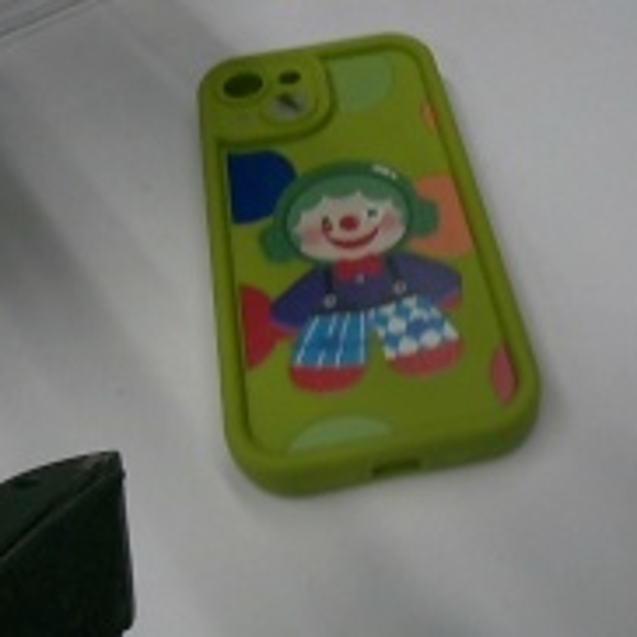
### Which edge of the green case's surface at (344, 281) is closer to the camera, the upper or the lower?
the lower edge

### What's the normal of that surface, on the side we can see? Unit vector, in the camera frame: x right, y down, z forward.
[-0.17, -0.59, -0.79]

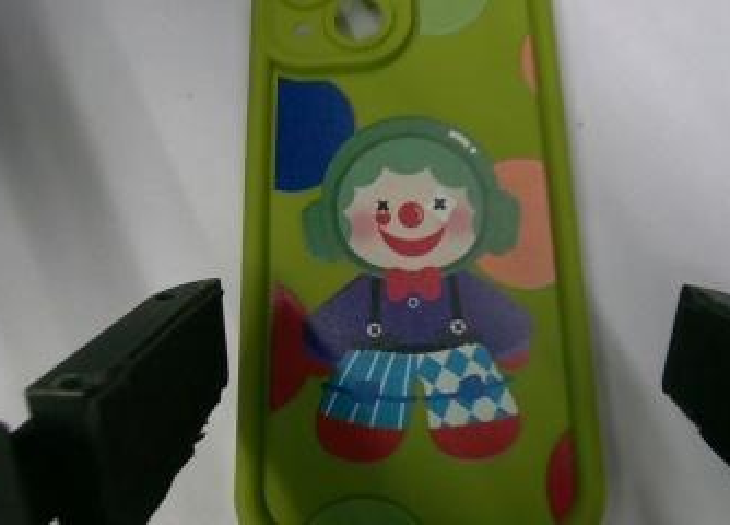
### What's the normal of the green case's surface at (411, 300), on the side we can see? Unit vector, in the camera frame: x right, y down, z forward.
[-0.12, -0.21, -0.97]

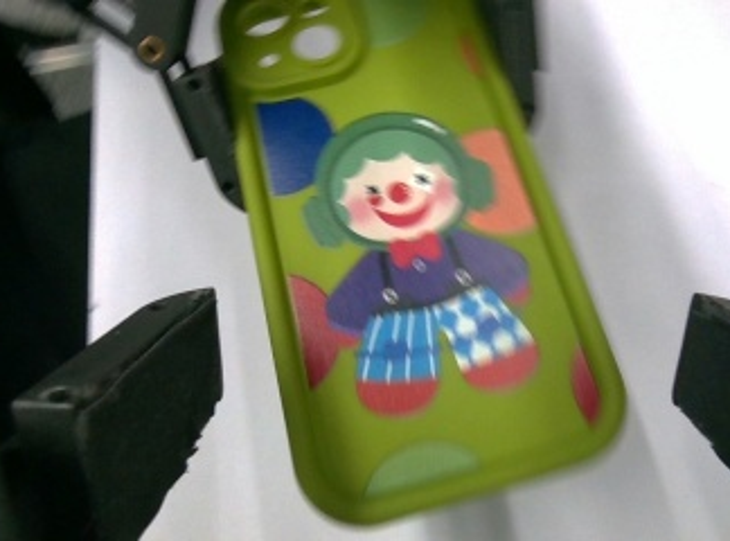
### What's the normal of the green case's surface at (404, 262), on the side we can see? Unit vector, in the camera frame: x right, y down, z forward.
[-0.07, -0.30, -0.95]

